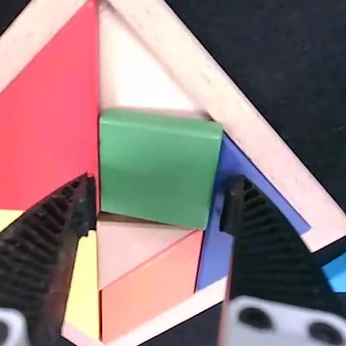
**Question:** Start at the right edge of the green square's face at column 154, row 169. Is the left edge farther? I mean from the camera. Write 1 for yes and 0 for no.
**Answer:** 1

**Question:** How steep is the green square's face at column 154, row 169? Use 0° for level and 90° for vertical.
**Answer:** 10 degrees

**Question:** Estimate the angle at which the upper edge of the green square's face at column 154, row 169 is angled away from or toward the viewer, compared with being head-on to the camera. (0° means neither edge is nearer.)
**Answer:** 33 degrees toward

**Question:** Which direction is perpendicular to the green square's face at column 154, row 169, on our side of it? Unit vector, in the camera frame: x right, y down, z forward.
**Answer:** (-0.11, 0.55, -0.83)

